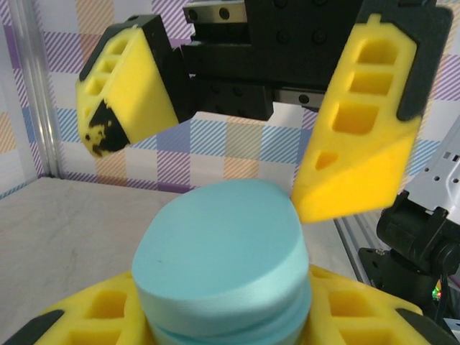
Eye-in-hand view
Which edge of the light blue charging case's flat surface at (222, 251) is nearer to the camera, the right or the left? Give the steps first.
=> Normal (right, down, forward): x=-0.16, y=-0.90, z=-0.40
Result: The right edge
